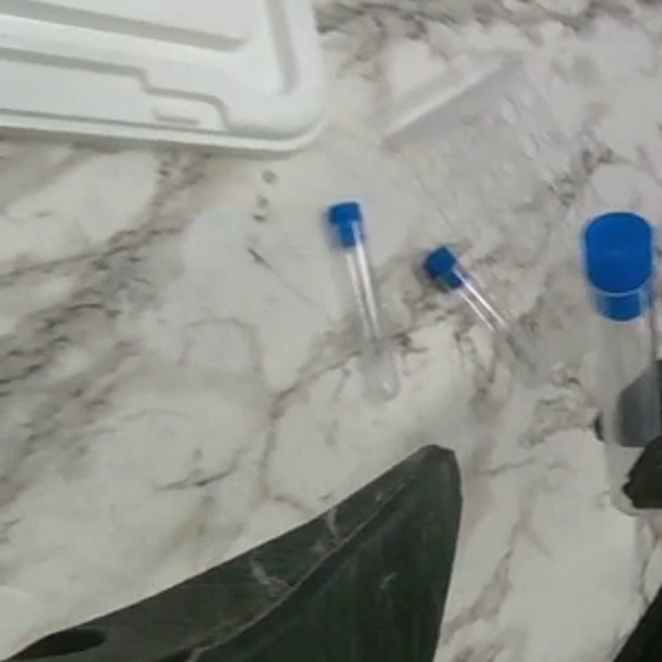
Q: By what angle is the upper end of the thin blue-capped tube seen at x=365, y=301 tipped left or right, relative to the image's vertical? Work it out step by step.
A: Ends: upper x=343, y=201; lower x=388, y=398
Result: 13° left
